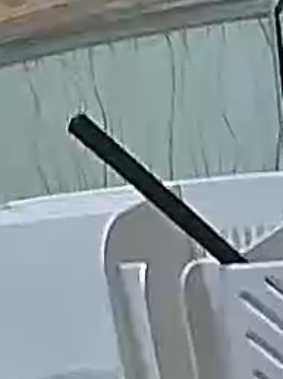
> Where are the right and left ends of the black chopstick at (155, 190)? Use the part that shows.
(238, 265) and (72, 116)
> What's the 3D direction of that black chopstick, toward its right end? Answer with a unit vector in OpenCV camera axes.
(0.71, 0.64, 0.27)
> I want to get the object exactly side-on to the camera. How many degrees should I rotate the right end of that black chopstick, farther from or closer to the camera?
Turn it 17° closer to the camera
